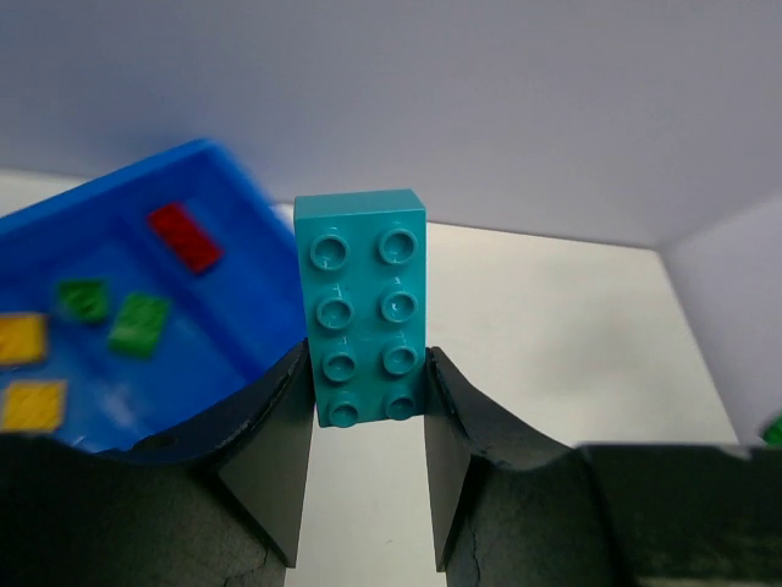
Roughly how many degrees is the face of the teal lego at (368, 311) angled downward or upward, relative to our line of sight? 27° down
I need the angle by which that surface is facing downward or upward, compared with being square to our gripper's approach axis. 25° up
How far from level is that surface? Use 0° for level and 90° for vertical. 53°
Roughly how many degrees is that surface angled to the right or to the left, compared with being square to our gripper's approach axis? 10° right
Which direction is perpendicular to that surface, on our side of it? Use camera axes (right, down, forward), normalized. (0.15, 0.42, -0.90)
